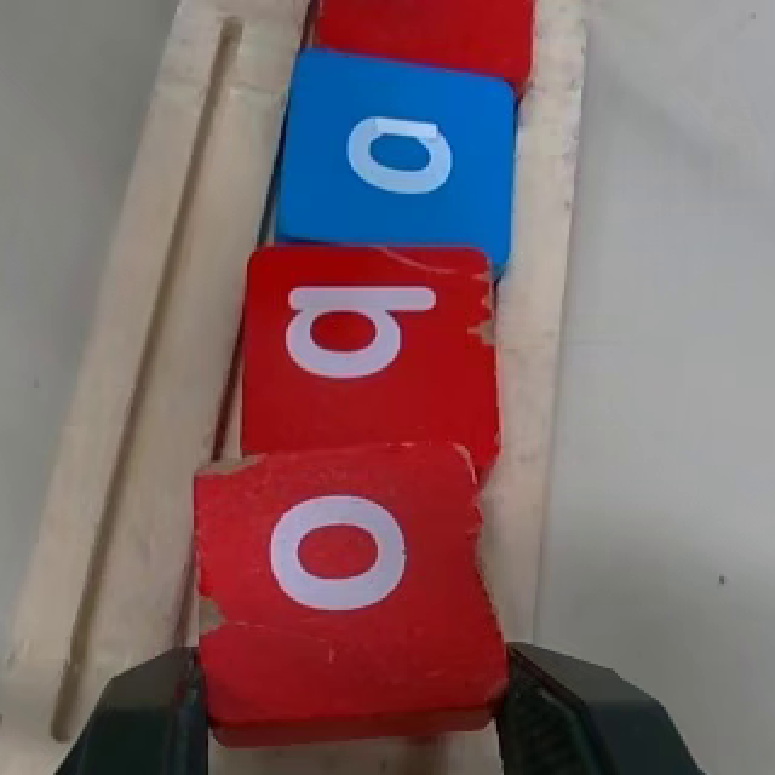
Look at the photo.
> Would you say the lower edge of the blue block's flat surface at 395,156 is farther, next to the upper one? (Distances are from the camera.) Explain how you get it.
Normal (right, down, forward): (0.19, -0.49, -0.85)
Result: No.
